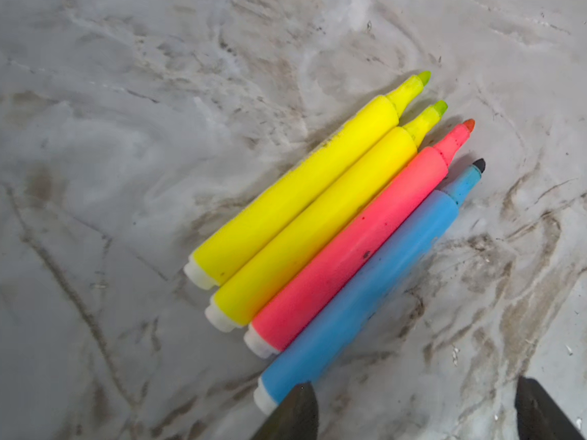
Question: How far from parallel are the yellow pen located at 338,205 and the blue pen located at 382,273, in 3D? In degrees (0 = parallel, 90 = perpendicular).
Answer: 1 deg

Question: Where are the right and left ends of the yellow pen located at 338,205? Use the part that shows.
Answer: 445,103 and 213,324

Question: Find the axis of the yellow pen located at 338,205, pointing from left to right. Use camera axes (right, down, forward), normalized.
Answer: x=0.74, y=-0.67, z=0.02

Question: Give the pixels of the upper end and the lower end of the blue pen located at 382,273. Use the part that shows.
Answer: 482,159 and 261,409

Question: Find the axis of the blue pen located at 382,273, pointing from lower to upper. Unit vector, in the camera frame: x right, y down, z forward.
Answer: x=0.72, y=-0.69, z=0.02

